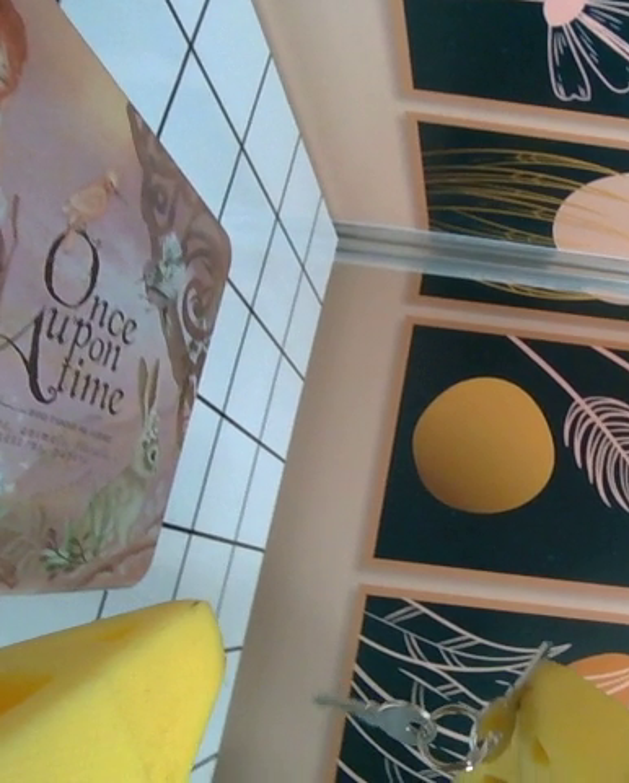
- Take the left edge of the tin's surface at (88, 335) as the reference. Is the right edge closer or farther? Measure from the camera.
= Farther
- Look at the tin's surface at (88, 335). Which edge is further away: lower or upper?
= Lower
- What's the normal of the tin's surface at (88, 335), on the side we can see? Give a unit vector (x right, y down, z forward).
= [0.95, 0.13, -0.27]
